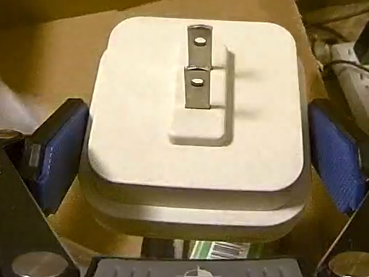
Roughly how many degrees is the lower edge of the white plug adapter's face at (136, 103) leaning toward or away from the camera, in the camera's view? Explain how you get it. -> Normal (right, down, forward): (-0.01, -0.47, -0.88)
Result: 32 degrees toward.
